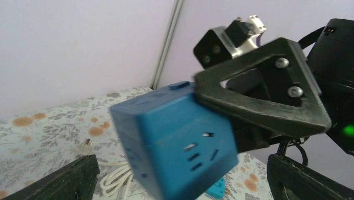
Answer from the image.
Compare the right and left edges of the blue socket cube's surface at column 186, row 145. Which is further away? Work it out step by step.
Normal (right, down, forward): [0.53, 0.05, -0.85]
Result: Right.
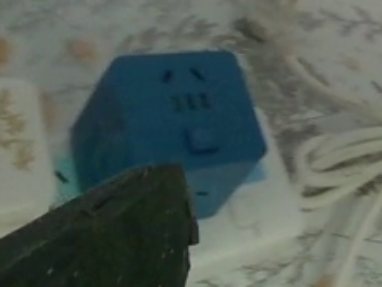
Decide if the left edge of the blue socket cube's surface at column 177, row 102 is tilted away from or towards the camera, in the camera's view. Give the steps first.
Normal (right, down, forward): [0.34, -0.47, -0.81]
Result: Towards.
